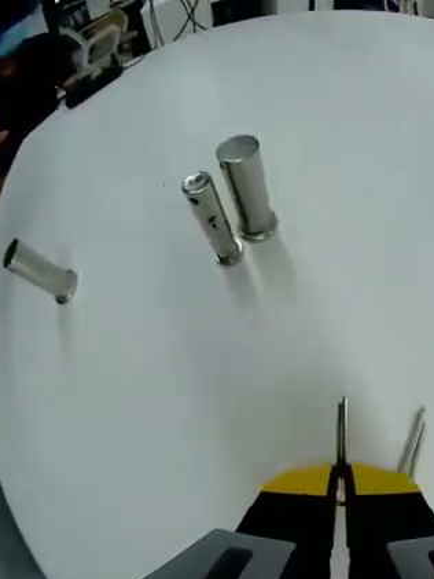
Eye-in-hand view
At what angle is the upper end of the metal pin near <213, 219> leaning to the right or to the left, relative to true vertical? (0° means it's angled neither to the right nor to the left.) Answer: To the left by 1°.
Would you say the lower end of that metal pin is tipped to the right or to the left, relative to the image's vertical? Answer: To the right.
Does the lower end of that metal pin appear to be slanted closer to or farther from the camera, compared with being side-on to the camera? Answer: Farther from the camera.
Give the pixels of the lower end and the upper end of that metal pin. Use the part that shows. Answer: <235, 264> and <192, 174>
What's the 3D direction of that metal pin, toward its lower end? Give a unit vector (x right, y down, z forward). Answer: [0.31, 0.38, 0.87]
